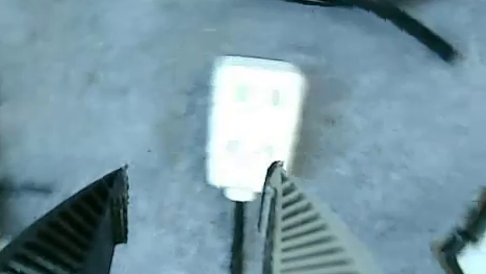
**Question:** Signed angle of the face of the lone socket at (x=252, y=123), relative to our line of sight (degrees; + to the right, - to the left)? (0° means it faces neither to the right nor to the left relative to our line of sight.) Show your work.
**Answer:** Normal (right, down, forward): x=0.02, y=0.45, z=-0.89
Result: 2

